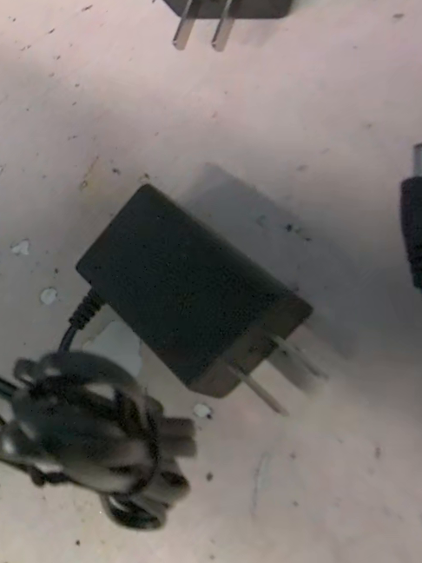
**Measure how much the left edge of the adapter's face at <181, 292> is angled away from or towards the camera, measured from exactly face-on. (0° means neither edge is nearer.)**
away by 23°

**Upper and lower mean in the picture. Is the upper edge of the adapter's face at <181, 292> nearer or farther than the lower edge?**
farther

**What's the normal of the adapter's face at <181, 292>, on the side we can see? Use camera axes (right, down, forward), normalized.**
[-0.35, -0.22, -0.91]

